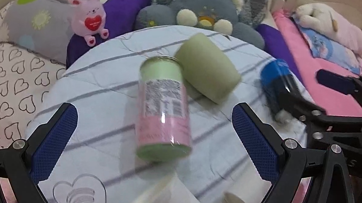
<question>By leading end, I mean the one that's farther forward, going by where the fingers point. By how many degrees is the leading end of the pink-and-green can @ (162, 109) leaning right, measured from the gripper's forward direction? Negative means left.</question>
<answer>-1</answer>
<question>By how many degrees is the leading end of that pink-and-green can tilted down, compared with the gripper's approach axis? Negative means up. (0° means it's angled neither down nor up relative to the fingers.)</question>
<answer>-27</answer>
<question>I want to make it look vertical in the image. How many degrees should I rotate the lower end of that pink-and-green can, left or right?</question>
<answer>turn it 3 degrees left</answer>
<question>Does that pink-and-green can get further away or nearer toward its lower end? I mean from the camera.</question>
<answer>nearer</answer>
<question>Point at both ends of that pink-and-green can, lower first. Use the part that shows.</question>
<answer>(165, 162) and (159, 55)</answer>
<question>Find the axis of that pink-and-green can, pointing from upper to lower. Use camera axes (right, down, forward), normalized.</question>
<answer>[0.12, 0.85, -0.52]</answer>
